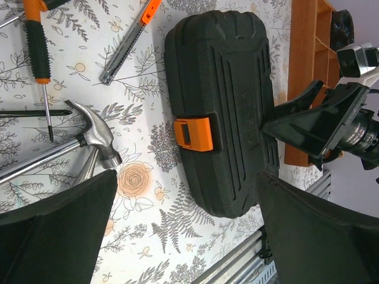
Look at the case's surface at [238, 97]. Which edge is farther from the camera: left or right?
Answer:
Right
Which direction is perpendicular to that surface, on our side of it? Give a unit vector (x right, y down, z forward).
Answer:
x=0.68, y=0.06, z=-0.73
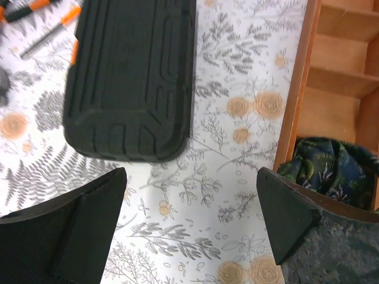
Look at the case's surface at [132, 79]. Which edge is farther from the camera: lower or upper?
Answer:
Upper
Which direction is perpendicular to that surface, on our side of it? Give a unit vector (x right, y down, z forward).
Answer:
x=-0.07, y=-0.25, z=-0.97
